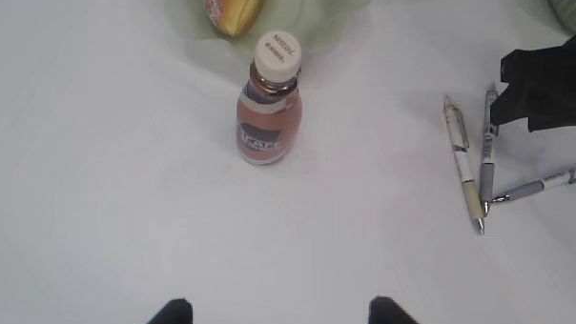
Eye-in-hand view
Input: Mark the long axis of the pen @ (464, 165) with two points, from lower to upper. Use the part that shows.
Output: (480, 235) and (448, 96)
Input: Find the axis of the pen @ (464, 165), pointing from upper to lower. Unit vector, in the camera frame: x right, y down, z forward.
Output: x=0.11, y=0.92, z=-0.37
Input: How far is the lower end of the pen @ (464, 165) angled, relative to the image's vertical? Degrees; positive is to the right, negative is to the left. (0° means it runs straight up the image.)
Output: 13
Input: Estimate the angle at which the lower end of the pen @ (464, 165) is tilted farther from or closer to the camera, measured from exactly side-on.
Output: Closer to the camera by 18°
